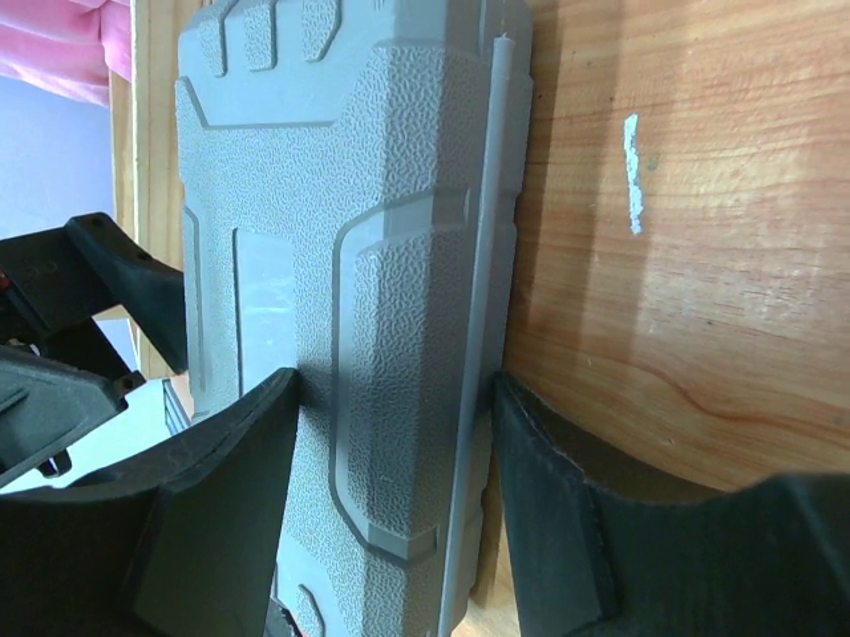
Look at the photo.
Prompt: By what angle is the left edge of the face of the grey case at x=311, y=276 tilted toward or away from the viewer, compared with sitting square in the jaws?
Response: Away by 42 degrees

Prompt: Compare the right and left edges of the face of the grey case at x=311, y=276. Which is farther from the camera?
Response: Left

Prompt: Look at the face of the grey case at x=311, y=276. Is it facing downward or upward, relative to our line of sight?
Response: Down

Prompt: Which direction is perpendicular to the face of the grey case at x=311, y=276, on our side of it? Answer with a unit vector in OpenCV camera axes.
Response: x=-0.66, y=0.16, z=-0.74

